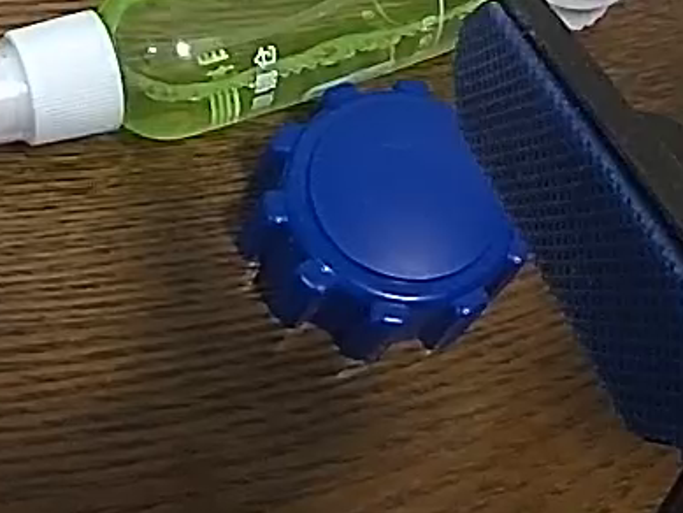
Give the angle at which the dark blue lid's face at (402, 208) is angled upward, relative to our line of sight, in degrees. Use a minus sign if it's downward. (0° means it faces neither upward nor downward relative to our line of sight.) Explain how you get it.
Normal (right, down, forward): [0.20, -0.42, -0.89]
Result: 28

